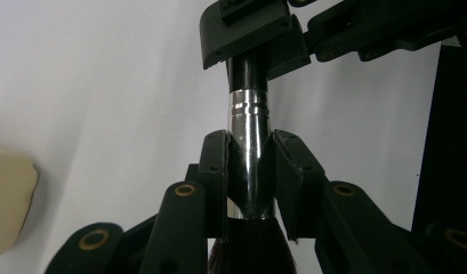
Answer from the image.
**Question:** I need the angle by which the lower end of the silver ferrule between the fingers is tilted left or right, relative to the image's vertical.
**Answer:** 0 deg

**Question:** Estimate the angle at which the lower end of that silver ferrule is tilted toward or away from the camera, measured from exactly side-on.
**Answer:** 2 deg toward

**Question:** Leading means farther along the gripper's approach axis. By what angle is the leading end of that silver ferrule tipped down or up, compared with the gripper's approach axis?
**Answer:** 67 deg up

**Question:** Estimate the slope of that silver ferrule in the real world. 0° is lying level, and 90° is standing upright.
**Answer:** 2 deg

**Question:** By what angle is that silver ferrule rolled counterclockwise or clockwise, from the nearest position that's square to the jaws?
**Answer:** 0 deg

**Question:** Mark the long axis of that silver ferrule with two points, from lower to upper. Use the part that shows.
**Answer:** 250,218 and 249,89

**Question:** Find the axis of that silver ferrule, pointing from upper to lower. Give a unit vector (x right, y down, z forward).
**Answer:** [0.00, 0.99, -0.10]

